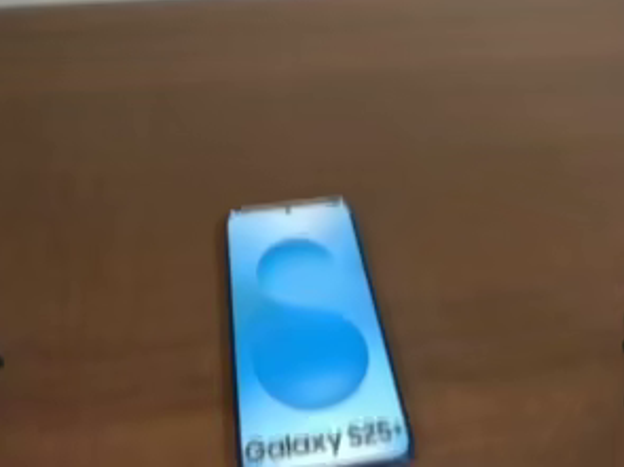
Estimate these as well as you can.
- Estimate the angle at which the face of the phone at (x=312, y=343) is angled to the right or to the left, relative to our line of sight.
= 0°
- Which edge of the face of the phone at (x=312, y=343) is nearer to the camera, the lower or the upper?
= lower
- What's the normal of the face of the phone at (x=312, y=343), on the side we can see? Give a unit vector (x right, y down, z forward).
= (-0.01, -0.69, -0.72)
